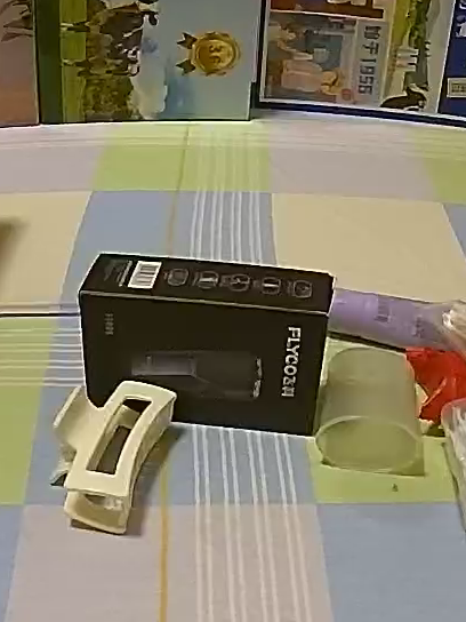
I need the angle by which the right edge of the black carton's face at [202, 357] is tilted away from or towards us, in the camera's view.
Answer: 8° towards.
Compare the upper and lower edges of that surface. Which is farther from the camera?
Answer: Lower.
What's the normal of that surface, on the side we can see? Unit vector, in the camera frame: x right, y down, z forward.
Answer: x=-0.09, y=0.49, z=-0.87
